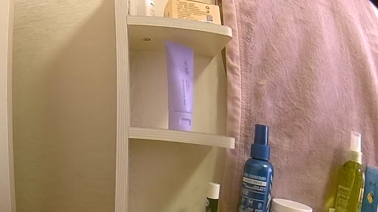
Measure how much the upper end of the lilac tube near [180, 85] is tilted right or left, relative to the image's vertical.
0 degrees.
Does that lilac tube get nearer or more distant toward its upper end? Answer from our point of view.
More distant.
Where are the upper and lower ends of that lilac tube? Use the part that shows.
[179, 42] and [179, 130]
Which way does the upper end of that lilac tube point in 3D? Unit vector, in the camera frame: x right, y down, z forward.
[0.06, -0.98, 0.17]
